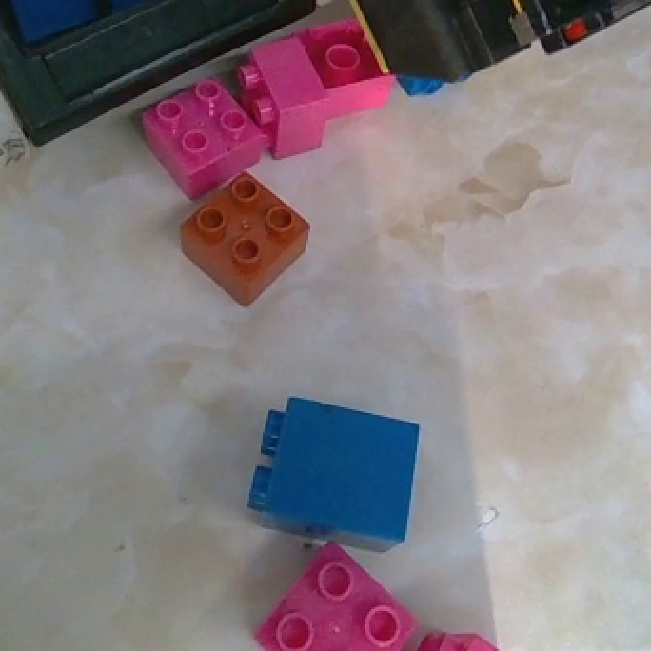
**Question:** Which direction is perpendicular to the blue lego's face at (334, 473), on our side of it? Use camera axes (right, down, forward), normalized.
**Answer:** (0.10, -0.37, -0.92)

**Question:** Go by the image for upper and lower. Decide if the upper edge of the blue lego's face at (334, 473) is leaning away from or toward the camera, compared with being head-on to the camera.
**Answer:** Away.

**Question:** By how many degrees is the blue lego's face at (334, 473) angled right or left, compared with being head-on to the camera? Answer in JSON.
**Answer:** {"direction": "right", "degrees": 7}

